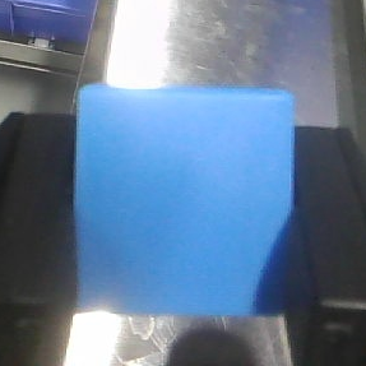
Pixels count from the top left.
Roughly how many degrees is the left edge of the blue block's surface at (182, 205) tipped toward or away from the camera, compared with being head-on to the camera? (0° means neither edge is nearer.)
7° toward

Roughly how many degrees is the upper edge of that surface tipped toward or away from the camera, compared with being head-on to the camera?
14° toward

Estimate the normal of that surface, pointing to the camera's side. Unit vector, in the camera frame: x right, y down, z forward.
x=0.11, y=0.20, z=-0.97

